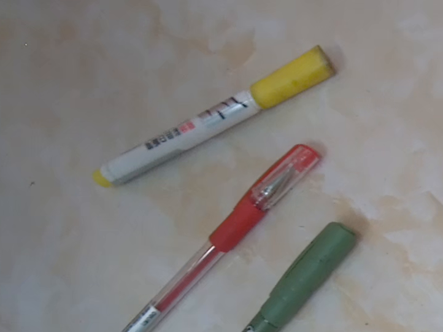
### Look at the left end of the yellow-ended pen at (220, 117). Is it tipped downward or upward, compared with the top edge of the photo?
Down

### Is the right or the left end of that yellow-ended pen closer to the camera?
Right

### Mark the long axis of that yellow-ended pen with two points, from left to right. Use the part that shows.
(96, 182) and (329, 60)

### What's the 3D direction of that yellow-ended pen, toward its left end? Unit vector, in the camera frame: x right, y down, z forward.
(-0.74, 0.44, 0.51)

